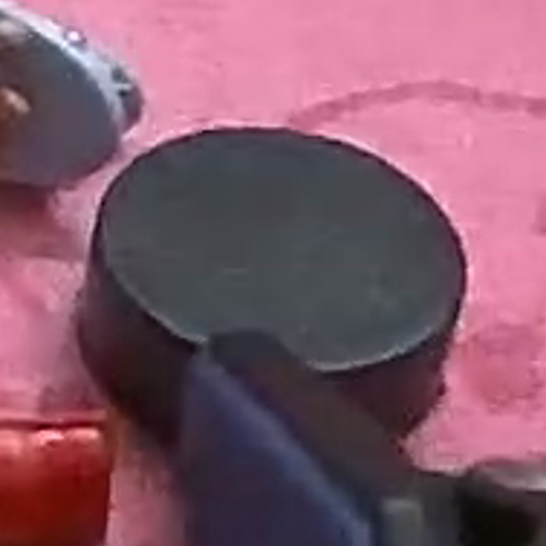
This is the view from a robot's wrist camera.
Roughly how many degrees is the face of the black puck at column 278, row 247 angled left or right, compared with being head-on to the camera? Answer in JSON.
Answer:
{"direction": "right", "degrees": 10}
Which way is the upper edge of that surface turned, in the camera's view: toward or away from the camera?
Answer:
away
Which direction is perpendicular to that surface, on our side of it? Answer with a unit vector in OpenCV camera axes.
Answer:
(0.11, -0.76, -0.64)
